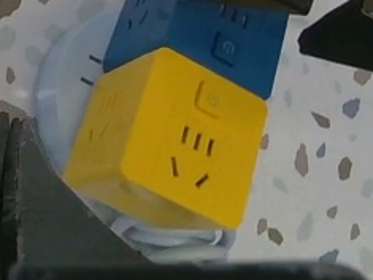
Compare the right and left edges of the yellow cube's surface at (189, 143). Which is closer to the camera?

left

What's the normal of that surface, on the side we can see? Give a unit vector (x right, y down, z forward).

(0.51, -0.12, -0.85)

